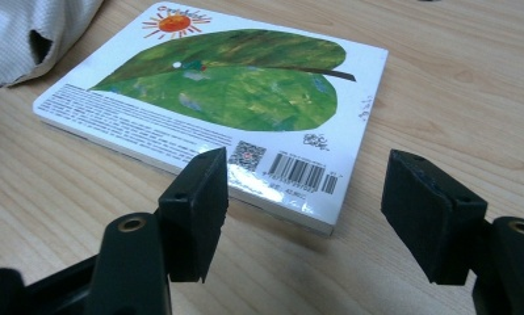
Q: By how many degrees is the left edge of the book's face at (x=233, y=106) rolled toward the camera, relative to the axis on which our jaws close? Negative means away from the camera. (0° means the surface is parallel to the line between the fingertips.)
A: -1
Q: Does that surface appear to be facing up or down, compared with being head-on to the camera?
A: up
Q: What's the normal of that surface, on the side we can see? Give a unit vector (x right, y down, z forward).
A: [-0.06, -0.56, -0.83]
